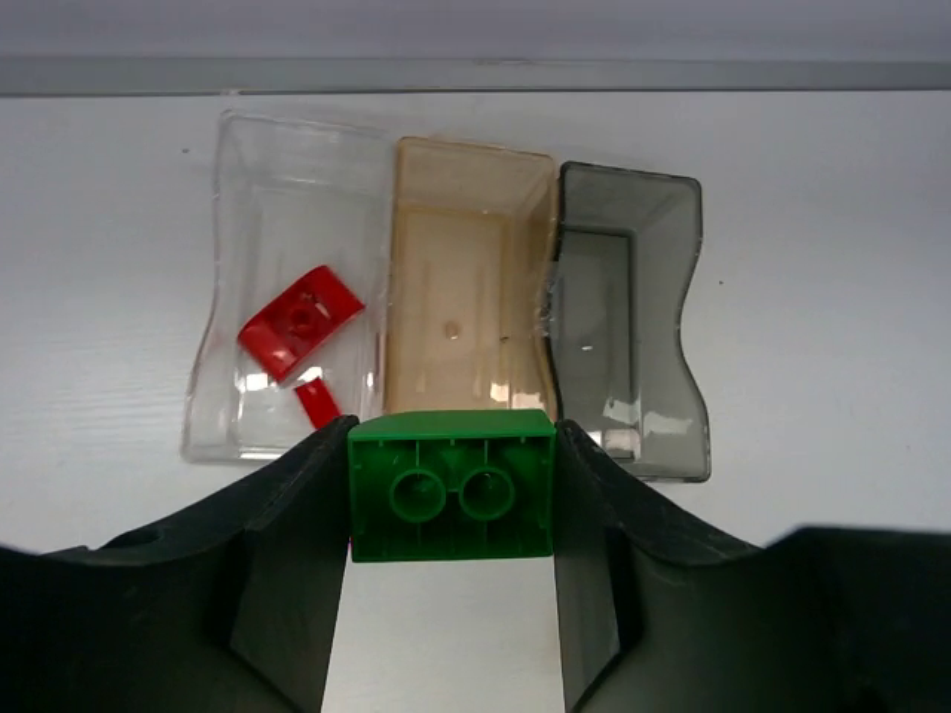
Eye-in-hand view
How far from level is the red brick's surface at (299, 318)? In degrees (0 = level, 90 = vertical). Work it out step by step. Normal (right, down, forward): (0.32, -0.17, -0.93)
Up: (0.21, -0.16, -0.96)
Result: 7°
